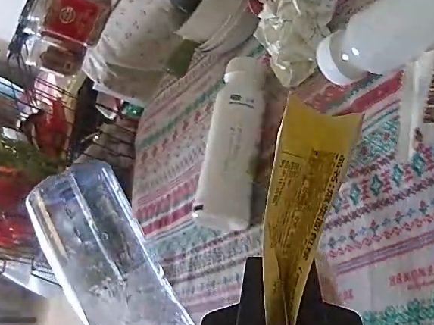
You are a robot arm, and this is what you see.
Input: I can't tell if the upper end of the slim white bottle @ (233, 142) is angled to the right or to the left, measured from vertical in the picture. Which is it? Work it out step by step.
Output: Ends: upper (249, 52); lower (219, 232)
Result: to the right
